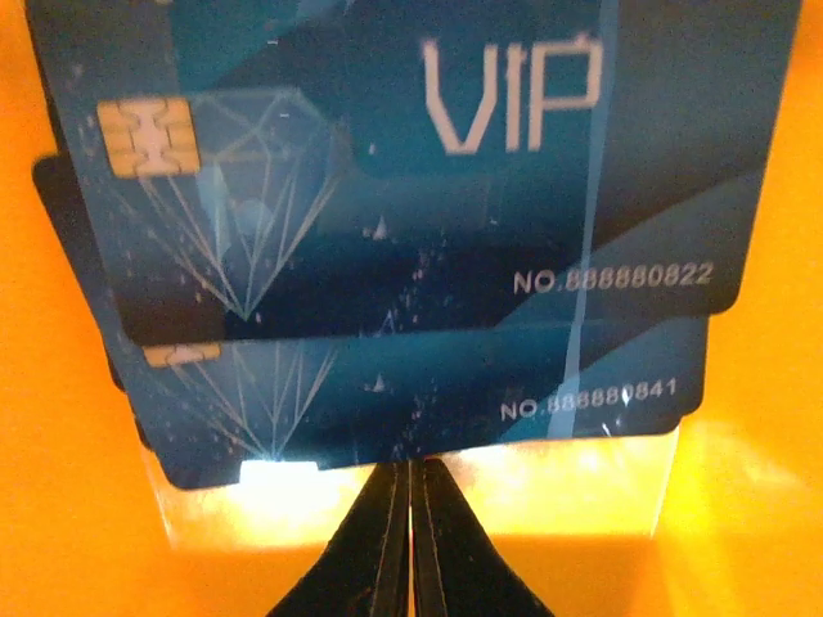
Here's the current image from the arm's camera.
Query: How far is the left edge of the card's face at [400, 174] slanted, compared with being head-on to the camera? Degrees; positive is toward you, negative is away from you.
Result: -2
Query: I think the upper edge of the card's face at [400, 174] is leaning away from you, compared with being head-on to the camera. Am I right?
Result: no
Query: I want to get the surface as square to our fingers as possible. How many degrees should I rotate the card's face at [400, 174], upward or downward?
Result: 0 deg
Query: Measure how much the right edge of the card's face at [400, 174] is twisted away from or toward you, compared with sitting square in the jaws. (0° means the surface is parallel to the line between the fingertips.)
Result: 1 deg toward
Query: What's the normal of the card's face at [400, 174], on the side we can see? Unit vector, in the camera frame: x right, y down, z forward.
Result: x=-0.01, y=0.44, z=-0.90
